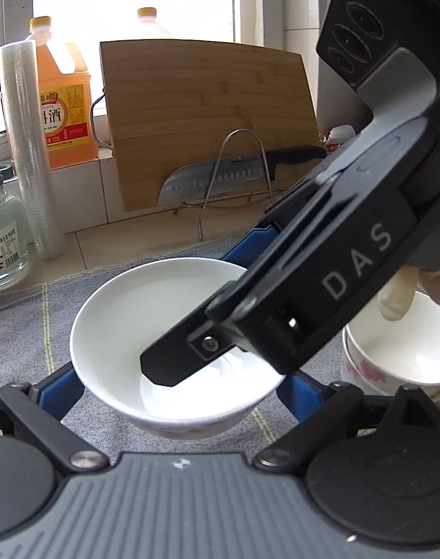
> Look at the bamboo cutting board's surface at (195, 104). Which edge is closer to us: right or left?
the left edge
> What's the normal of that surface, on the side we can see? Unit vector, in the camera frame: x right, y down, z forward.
x=0.45, y=0.18, z=-0.87
